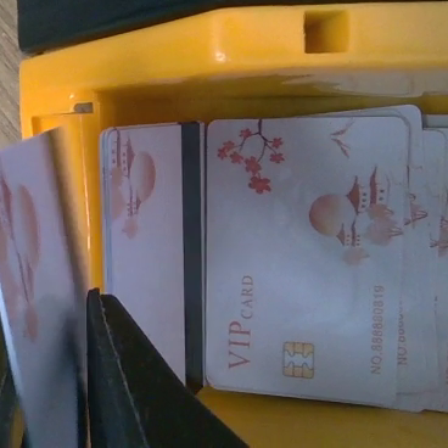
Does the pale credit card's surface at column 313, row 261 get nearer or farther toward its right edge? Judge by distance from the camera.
Farther
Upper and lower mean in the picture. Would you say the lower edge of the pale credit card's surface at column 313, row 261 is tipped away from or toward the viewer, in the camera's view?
Away
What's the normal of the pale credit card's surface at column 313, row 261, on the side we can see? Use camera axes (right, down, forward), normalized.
x=0.19, y=0.23, z=-0.95
